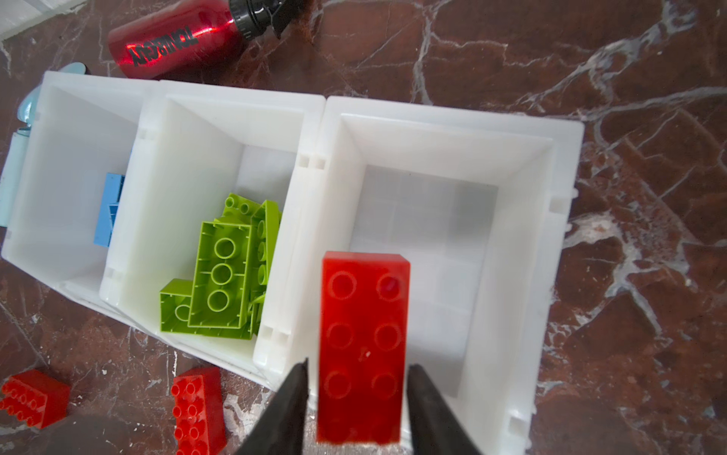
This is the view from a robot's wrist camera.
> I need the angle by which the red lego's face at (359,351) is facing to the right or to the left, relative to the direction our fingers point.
0°
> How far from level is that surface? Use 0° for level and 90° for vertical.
16°
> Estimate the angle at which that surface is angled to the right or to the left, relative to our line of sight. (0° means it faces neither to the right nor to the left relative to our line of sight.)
2° to the right
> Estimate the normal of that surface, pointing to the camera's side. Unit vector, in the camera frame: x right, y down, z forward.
[0.04, 0.03, -1.00]
